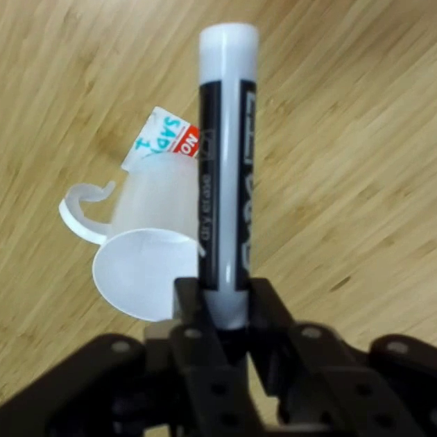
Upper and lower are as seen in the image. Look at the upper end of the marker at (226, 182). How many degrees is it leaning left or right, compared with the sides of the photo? 1° right
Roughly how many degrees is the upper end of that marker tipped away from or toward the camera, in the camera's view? 0°
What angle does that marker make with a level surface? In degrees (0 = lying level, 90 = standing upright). 35°
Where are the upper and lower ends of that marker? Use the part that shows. (230, 23) and (223, 329)
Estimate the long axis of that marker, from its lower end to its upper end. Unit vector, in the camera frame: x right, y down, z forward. (0.01, -1.00, -0.07)
